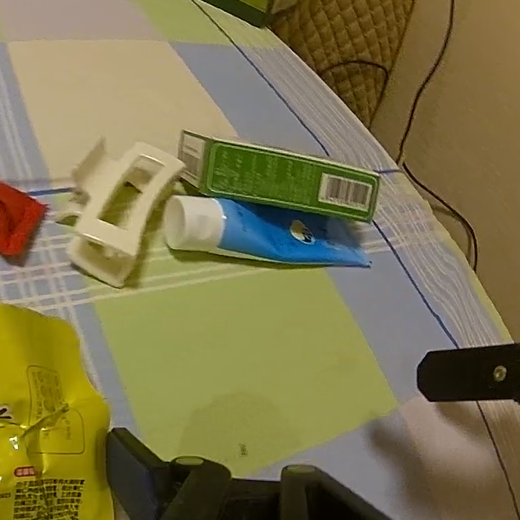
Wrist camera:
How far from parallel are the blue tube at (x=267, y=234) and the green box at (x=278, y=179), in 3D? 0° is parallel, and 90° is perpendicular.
16°.
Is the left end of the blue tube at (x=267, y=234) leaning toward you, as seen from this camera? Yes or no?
Yes.
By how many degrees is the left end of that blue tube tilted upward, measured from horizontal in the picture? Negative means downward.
8
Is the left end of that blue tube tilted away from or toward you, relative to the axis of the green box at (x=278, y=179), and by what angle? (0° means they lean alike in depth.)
Toward by 16°.
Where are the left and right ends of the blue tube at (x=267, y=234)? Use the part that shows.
(x=161, y=221) and (x=371, y=250)
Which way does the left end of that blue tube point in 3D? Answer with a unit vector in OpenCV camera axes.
x=-0.73, y=-0.06, z=-0.68
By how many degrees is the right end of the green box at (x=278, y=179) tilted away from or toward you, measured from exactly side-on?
Away by 29°.
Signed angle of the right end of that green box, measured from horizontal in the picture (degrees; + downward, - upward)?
11
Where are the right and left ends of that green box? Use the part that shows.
(x=378, y=201) and (x=176, y=161)
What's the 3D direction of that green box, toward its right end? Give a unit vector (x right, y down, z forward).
x=0.89, y=0.10, z=0.45
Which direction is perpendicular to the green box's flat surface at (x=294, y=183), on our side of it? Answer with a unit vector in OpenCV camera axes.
x=0.41, y=0.28, z=-0.87
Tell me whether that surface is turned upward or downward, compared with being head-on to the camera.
Down.
